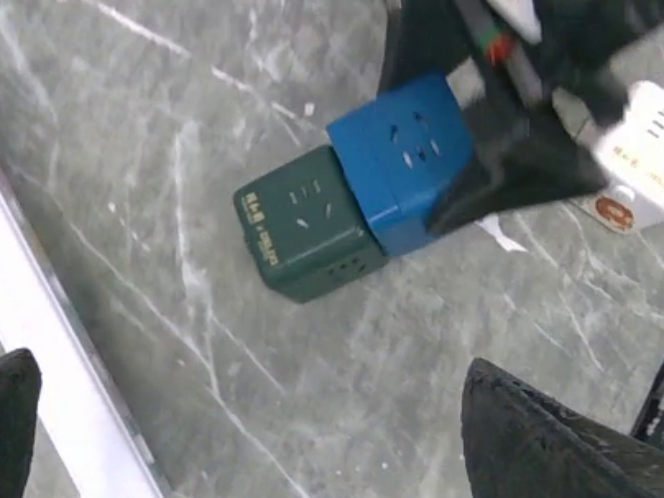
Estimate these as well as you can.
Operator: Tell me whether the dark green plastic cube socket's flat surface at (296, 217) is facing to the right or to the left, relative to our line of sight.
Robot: to the left
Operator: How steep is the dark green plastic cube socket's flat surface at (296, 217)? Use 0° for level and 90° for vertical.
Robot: 22°
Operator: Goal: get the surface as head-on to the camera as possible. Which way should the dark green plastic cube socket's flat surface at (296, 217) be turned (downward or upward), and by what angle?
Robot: turn it downward by 18°
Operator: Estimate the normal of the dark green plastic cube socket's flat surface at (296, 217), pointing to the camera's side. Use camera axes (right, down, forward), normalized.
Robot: x=-0.22, y=-0.25, z=-0.94
